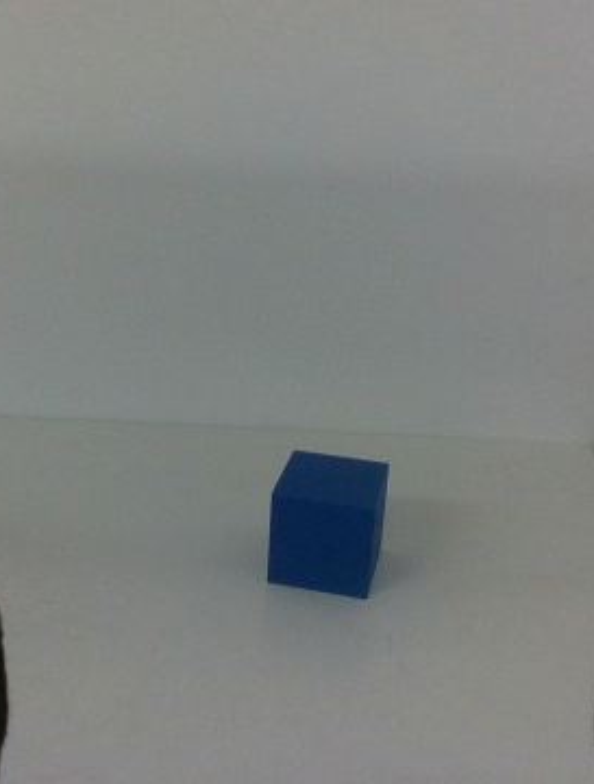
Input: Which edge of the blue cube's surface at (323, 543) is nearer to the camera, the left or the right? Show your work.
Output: Normal (right, down, forward): (-0.18, 0.44, -0.88)
Result: The right edge.
